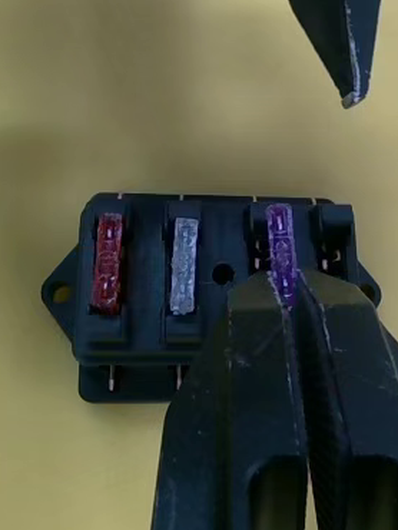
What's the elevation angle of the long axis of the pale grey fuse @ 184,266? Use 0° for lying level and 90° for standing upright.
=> 1°
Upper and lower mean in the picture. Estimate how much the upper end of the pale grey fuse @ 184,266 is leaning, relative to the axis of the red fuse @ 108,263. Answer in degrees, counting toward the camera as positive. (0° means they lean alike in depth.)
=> 5
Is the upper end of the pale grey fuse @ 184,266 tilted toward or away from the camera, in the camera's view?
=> away from the camera
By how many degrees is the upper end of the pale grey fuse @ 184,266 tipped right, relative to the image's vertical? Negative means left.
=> 3
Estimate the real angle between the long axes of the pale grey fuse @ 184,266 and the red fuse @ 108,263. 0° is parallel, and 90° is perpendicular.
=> 5°
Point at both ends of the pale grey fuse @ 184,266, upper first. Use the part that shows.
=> 186,218 and 181,314
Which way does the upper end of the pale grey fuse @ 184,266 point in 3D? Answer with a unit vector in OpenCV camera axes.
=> [0.04, -0.97, 0.26]
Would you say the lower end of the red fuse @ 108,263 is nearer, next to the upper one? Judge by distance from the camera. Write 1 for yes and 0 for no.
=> 1
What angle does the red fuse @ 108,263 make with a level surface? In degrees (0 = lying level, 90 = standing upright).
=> 5°
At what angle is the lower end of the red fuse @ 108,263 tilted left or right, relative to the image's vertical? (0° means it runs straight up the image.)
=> 4° left
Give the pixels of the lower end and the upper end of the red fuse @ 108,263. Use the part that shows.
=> 105,314 and 111,213
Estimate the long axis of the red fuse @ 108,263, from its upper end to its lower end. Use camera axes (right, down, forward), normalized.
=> [0.00, 0.94, -0.33]
